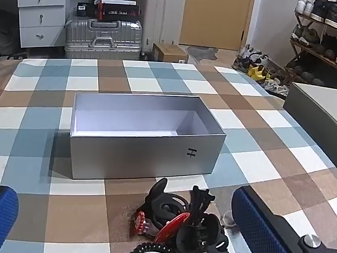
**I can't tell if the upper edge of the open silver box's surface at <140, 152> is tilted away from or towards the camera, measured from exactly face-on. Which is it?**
towards

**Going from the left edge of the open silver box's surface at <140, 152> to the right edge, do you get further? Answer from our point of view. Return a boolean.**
true

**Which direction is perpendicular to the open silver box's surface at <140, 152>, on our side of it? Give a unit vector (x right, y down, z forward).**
(0.27, 0.57, -0.78)

